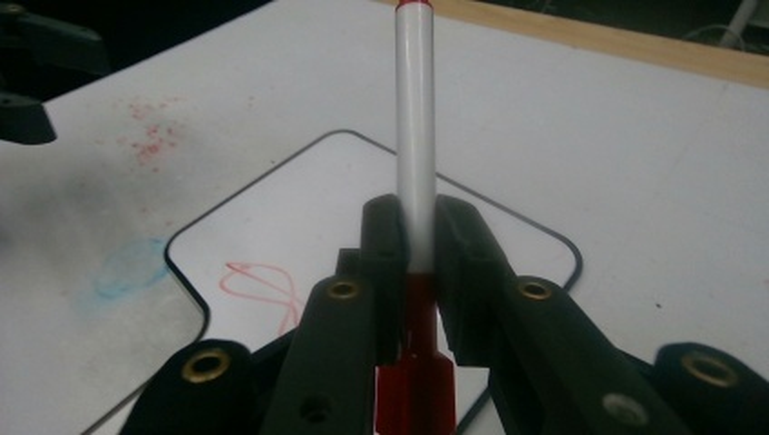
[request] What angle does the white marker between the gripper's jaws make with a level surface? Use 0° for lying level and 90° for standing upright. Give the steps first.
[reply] Ends: upper (414, 0); lower (419, 272)
Axis, lower to upper (right, down, forward): x=-0.01, y=-1.00, z=0.08
Up: x=-0.11, y=-0.66, z=-0.74
Result: 37°.
